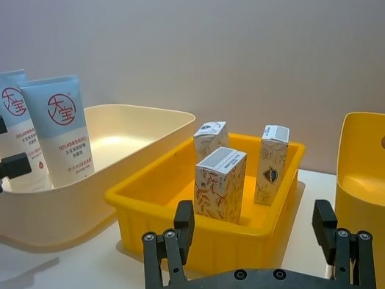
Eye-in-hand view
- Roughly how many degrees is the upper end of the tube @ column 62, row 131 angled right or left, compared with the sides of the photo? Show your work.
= Ends: upper column 48, row 77; lower column 75, row 182
Result: 15° left
